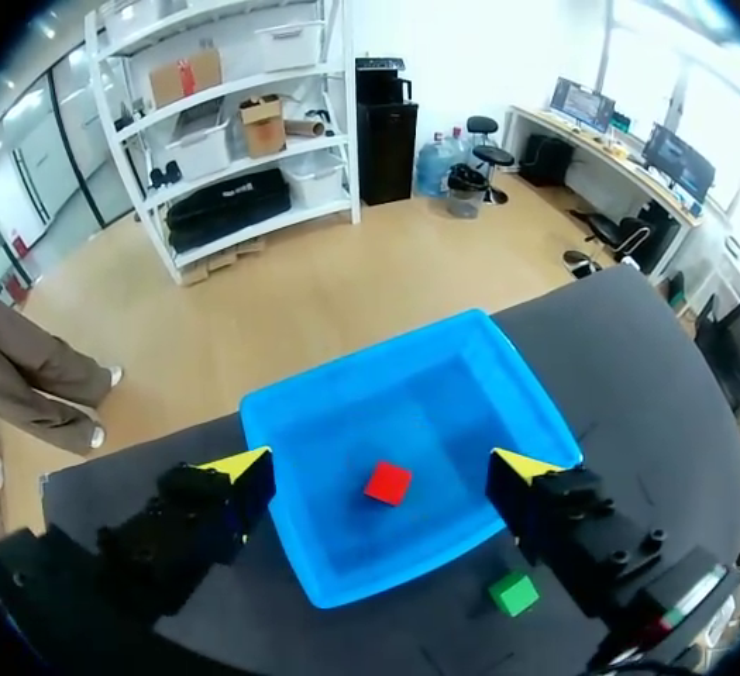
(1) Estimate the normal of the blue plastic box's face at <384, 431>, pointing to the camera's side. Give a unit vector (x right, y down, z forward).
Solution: [0.01, -0.55, -0.83]
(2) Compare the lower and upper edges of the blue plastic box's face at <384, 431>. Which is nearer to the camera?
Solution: Lower
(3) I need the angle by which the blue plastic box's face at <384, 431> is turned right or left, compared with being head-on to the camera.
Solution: 3 degrees right
